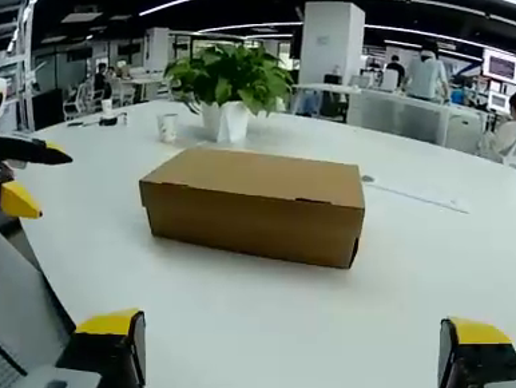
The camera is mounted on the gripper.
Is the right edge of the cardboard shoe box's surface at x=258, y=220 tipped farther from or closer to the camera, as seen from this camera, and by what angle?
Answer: 18° closer to the camera
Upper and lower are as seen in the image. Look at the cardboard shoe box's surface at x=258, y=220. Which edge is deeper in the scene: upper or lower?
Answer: The lower edge
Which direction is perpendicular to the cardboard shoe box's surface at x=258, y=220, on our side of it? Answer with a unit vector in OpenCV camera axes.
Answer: x=-0.26, y=0.45, z=-0.85
